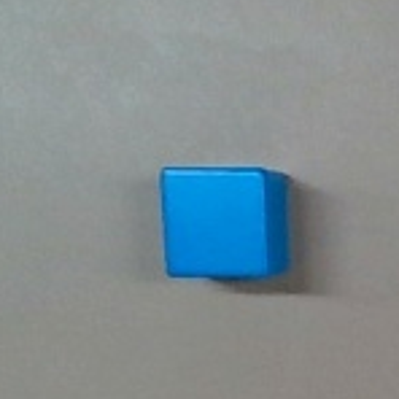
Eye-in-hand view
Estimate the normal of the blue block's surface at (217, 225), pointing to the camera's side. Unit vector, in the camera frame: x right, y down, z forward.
(-0.24, -0.01, -0.97)
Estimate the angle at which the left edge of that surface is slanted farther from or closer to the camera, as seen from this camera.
13 degrees farther
